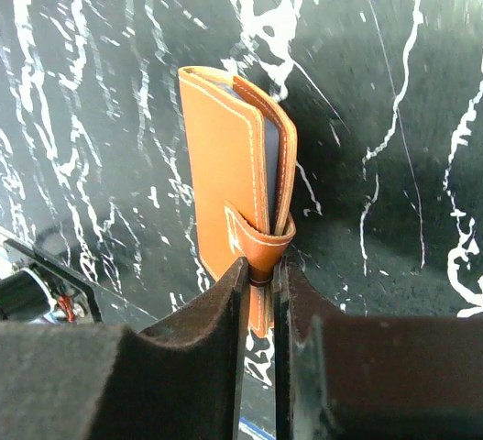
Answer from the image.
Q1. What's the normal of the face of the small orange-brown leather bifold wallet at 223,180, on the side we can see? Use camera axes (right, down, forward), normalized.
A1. x=-0.86, y=0.29, z=-0.41

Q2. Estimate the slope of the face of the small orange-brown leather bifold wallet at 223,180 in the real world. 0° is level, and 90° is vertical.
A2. 21 deg

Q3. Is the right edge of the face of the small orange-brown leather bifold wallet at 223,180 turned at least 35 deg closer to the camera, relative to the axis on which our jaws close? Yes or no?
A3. Yes

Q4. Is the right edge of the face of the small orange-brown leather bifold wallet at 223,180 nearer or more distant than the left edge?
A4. Nearer

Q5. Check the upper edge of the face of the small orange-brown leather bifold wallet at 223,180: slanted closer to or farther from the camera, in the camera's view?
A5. Closer

